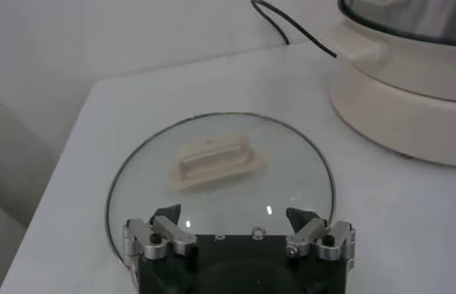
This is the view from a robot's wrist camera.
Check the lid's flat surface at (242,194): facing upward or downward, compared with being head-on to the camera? Up.
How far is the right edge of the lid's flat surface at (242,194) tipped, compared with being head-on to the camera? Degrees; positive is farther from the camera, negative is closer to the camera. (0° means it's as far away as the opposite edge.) -4
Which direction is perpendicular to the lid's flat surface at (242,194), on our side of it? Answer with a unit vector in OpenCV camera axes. [-0.10, -0.70, -0.71]
